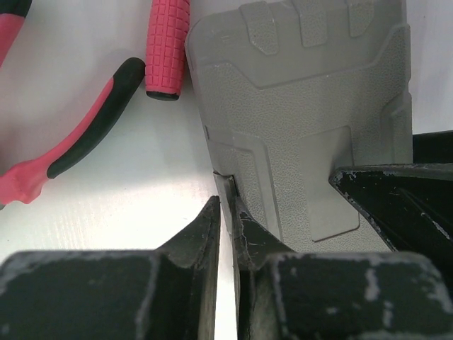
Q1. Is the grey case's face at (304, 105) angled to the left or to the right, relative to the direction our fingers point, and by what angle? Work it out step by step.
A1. Normal (right, down, forward): [0.16, 0.23, -0.96]
Fingers: [0.00, -0.77, 0.64]
Result: 12 degrees right

